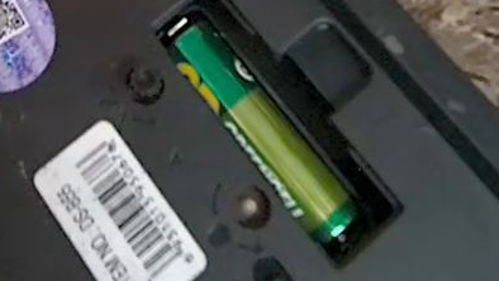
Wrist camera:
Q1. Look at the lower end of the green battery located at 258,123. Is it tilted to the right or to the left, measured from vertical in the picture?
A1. to the right

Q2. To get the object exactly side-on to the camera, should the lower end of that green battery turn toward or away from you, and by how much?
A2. turn it 6° away from me

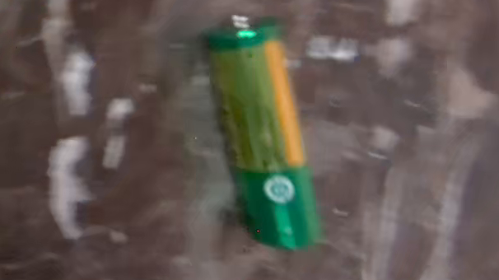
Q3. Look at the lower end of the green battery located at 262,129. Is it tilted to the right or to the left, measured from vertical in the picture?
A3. to the right

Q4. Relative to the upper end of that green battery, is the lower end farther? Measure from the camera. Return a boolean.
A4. true

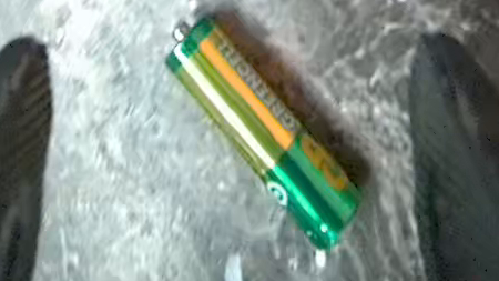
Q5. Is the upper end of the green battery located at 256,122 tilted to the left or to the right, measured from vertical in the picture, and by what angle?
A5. 39° to the left

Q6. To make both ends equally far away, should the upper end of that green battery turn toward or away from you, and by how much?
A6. turn it 7° away from me

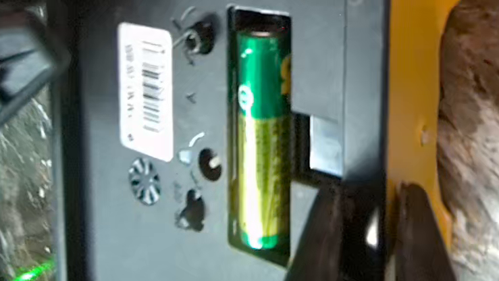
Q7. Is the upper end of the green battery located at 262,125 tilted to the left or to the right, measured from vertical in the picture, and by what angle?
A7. 1° to the left

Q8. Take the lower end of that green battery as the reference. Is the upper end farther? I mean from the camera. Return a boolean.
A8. false

